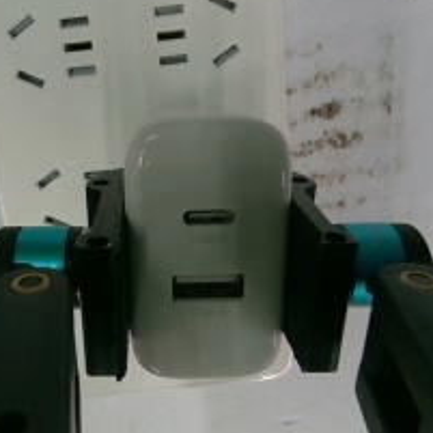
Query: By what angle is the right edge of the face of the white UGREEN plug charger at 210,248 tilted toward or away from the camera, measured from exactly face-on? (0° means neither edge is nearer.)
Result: Away by 7 degrees
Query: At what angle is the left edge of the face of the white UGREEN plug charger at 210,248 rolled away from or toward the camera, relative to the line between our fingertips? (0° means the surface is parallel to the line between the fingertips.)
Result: Away by 1 degree
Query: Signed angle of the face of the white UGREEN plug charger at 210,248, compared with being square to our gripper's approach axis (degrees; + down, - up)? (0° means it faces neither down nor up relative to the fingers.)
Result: -4
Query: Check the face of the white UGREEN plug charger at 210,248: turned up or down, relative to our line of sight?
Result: Down
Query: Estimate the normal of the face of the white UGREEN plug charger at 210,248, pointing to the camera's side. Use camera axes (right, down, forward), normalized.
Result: [0.13, 0.26, -0.96]
